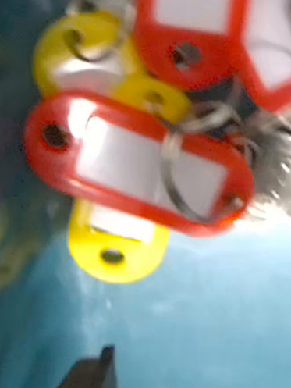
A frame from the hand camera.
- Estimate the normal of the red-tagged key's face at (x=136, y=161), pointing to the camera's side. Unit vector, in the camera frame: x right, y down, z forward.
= x=-0.08, y=0.45, z=-0.89
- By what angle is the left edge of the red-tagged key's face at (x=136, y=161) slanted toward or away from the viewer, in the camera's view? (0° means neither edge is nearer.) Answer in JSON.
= {"direction": "away", "degrees": 6}
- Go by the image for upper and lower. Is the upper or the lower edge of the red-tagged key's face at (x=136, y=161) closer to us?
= Upper
